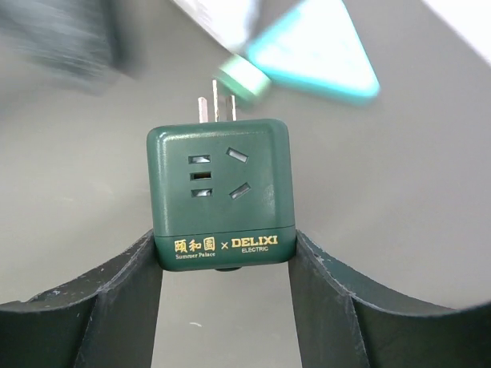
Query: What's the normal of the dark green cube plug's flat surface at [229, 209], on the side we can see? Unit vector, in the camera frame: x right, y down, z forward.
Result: (0.07, 0.01, -1.00)
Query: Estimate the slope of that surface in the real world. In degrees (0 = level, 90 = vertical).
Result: 20 deg
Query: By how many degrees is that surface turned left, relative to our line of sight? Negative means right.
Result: -1
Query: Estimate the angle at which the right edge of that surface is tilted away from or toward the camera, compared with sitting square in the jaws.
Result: 2 deg away
